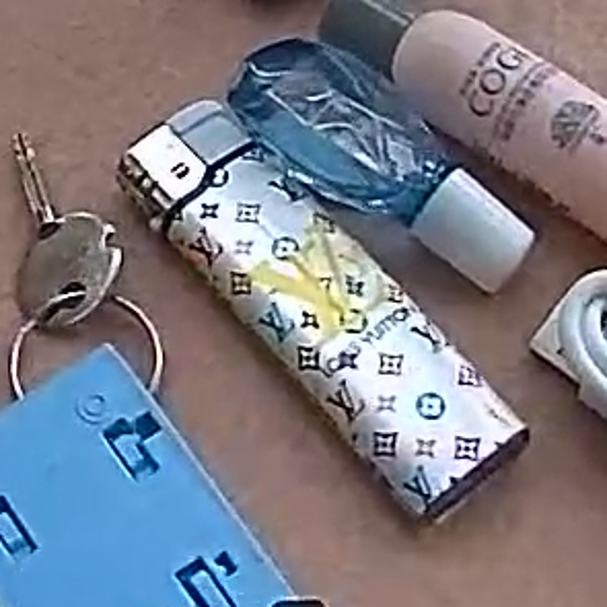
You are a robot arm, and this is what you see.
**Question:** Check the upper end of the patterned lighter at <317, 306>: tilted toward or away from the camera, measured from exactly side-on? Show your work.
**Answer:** Ends: upper <153, 127>; lower <476, 489>
Axis, lower to upper (right, down, forward): x=-0.62, y=-0.68, z=0.39
Result: away

